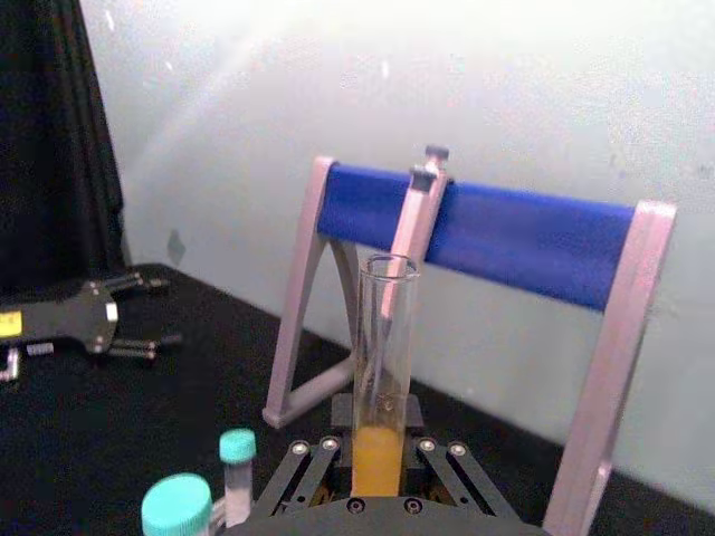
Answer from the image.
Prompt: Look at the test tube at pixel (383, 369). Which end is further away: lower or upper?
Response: lower

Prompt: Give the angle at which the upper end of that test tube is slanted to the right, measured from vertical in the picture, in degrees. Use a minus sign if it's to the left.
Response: 4

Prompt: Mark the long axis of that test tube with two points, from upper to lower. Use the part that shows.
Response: (391, 253) and (374, 497)

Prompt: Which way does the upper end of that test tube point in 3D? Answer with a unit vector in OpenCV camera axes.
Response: x=0.04, y=-0.94, z=-0.35

